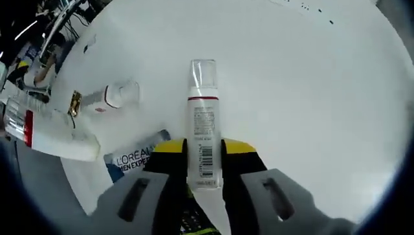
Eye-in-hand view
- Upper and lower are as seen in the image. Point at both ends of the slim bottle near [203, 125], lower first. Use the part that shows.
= [205, 190] and [202, 59]
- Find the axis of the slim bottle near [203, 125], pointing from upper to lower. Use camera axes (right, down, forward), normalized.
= [0.02, 0.98, -0.21]
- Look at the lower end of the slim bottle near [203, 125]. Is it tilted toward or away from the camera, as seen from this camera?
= Toward.
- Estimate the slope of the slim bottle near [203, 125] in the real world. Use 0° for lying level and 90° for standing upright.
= 2°.
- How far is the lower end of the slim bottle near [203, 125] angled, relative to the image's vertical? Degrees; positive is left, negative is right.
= -1
